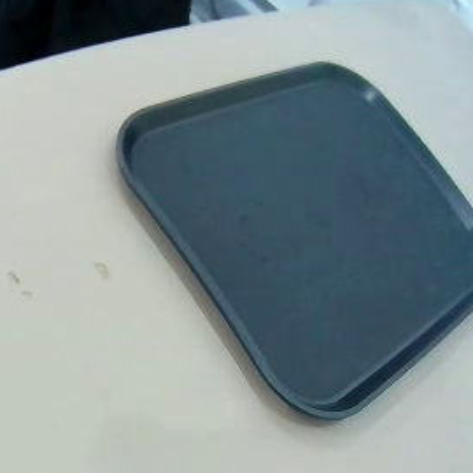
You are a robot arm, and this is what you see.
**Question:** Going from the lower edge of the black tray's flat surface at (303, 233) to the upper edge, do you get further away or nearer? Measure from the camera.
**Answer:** further away

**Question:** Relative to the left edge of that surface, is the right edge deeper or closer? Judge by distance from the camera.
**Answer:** deeper

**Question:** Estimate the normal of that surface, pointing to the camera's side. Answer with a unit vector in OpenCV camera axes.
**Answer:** x=0.40, y=-0.53, z=-0.74

